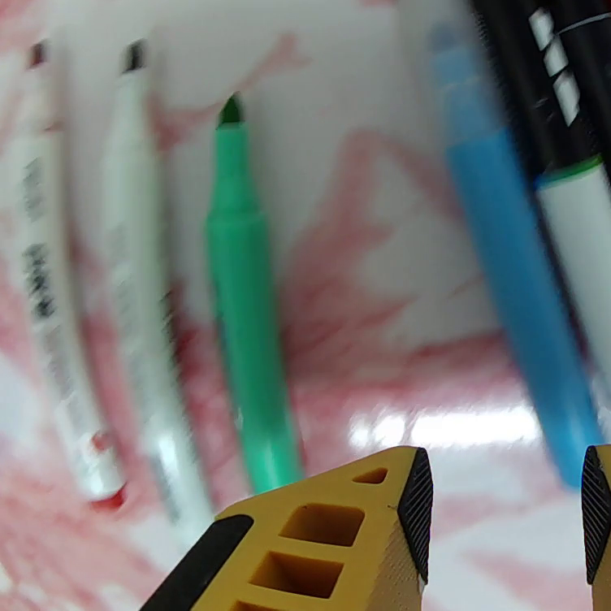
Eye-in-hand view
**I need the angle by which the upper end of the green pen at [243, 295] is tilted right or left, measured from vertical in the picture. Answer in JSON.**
{"direction": "left", "degrees": 7}

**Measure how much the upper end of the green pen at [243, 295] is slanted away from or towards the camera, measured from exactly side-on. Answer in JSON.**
{"direction": "towards", "degrees": 13}

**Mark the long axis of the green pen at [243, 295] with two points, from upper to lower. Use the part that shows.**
[232, 95] and [280, 491]

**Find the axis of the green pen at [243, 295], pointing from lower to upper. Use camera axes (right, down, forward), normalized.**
[-0.09, -0.97, -0.23]

